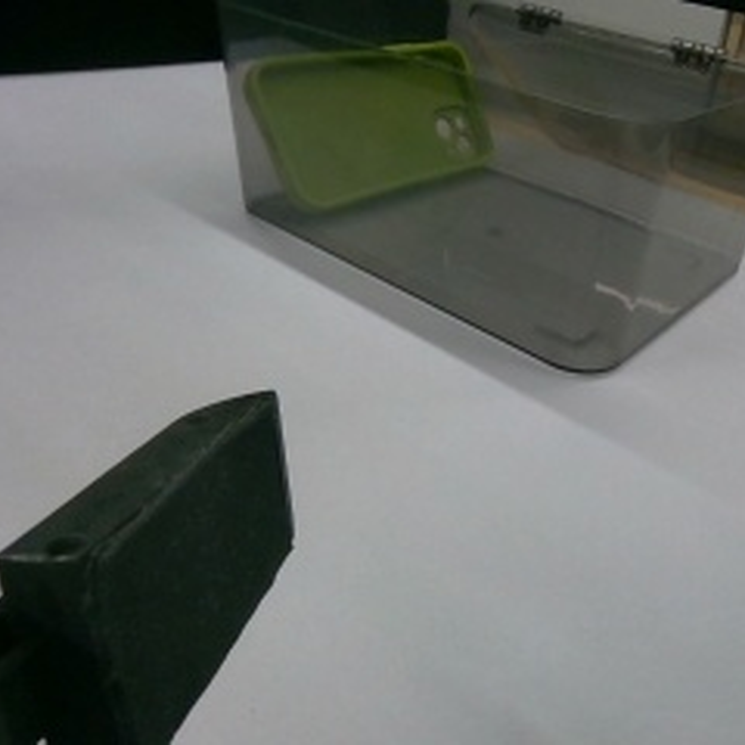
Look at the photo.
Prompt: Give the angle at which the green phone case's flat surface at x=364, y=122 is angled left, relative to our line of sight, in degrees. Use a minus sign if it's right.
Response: 50

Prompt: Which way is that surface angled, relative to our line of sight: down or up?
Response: down

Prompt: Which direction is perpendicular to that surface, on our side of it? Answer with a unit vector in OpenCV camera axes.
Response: [-0.74, 0.41, -0.54]

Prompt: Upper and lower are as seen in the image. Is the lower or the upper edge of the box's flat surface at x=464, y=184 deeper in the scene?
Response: the lower edge

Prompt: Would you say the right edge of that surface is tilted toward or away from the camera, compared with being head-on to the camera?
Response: toward the camera

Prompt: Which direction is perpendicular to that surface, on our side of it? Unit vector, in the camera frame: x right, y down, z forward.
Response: [-0.73, 0.41, -0.55]

